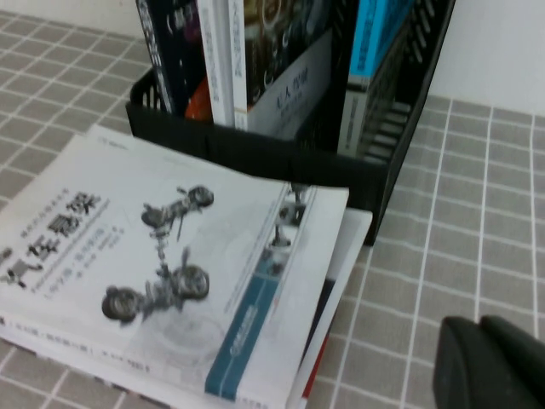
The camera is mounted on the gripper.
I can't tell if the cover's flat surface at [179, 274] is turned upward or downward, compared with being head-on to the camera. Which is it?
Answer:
Upward
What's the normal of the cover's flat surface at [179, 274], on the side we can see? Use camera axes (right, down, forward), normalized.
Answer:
(0.04, -0.70, -0.71)
